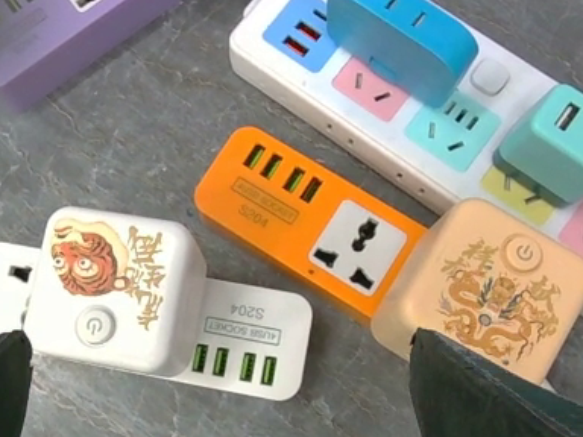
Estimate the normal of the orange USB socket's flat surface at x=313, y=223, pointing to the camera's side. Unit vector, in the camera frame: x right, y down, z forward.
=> (0.03, -0.25, -0.97)
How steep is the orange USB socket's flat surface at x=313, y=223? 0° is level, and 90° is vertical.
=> 1°
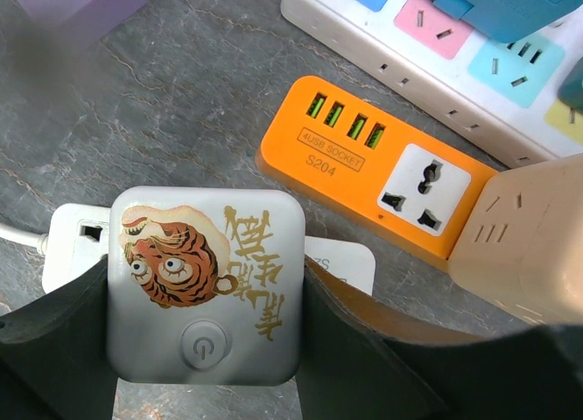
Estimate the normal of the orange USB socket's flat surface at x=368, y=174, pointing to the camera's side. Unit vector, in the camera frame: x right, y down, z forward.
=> (0.15, -0.02, -0.99)
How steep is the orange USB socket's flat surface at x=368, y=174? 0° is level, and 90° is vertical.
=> 2°
